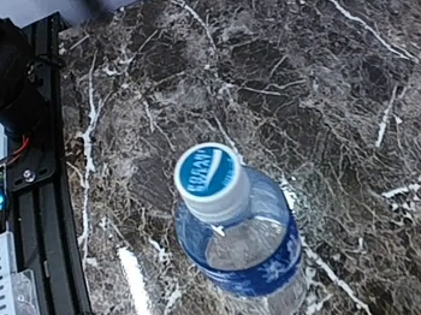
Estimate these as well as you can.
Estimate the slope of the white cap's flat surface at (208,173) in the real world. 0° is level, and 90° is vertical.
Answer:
1°.
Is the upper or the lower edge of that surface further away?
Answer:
The upper edge.
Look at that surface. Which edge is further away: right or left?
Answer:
The left edge.
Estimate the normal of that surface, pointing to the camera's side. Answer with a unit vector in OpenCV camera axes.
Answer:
(-0.19, -0.49, -0.85)
